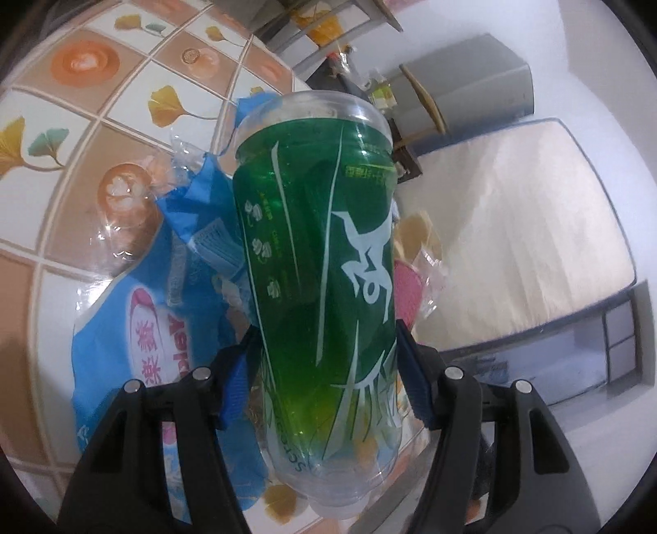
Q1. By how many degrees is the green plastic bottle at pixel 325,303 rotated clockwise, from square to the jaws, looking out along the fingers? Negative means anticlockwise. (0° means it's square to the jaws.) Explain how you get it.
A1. Ends: upper 309,88; lower 345,514
Axis, lower to upper (right, down, forward): [-0.08, -1.00, -0.02]
Fingers: [-0.01, -0.28, 0.96]
Result: -5

